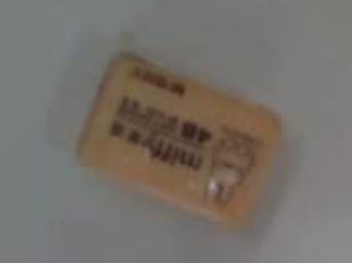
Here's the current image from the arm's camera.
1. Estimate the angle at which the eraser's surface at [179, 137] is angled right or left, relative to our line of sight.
13 degrees right
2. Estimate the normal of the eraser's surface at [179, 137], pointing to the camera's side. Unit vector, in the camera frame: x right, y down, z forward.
x=0.22, y=0.06, z=-0.97
